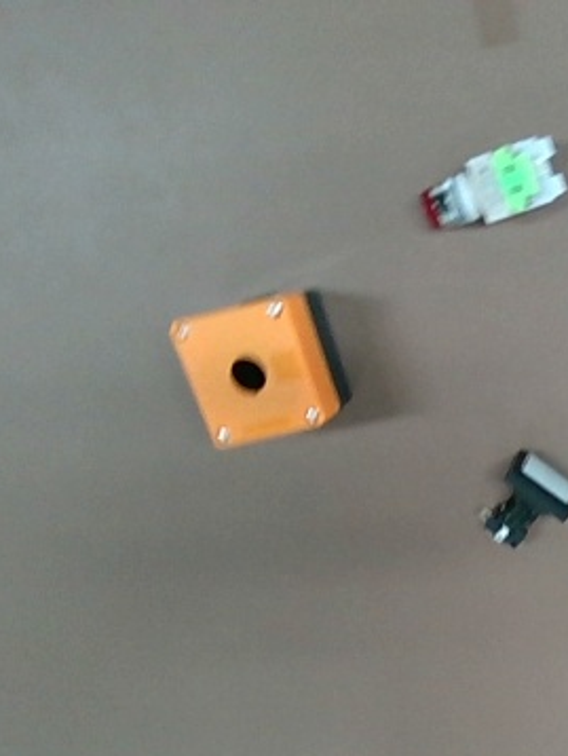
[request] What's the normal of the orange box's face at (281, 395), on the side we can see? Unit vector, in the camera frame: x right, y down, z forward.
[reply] [-0.33, 0.21, -0.92]
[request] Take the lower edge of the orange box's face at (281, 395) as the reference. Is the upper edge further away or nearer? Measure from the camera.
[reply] nearer
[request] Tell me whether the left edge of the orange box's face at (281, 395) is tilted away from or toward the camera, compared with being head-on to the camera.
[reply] away
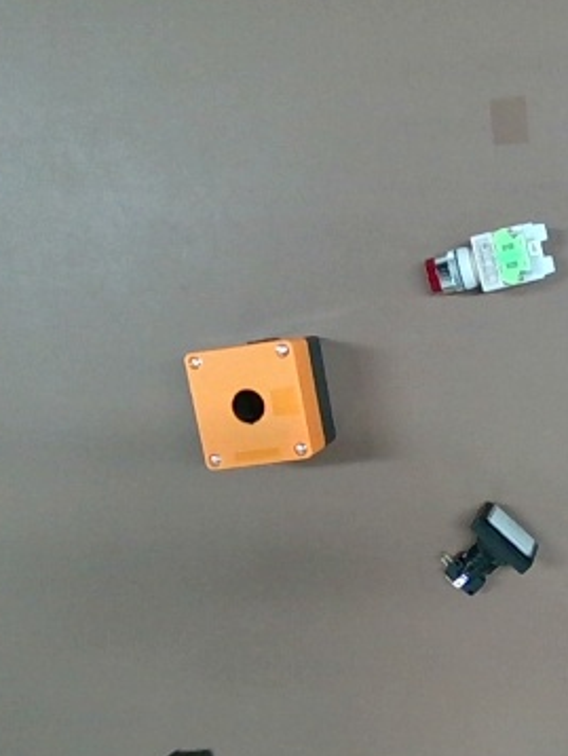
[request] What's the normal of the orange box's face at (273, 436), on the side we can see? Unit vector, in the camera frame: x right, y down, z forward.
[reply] [-0.30, 0.11, -0.95]
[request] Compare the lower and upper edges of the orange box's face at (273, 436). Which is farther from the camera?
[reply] lower
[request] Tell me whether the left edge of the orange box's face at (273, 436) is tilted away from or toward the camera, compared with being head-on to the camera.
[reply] away
